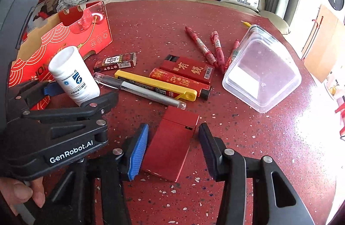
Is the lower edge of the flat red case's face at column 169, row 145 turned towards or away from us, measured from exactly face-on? towards
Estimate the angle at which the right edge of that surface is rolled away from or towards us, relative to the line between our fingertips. 0°
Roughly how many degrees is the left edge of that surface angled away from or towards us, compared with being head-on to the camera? 2° away
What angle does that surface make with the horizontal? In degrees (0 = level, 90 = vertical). 1°
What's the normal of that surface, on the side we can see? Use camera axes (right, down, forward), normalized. (-0.01, -0.47, -0.88)
